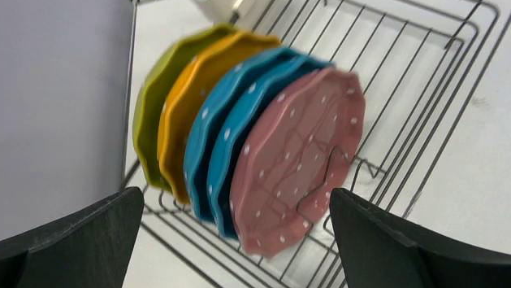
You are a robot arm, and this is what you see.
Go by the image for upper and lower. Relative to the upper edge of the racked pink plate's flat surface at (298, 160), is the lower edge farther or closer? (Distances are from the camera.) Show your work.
Normal (right, down, forward): (0.72, 0.37, -0.59)
Result: farther
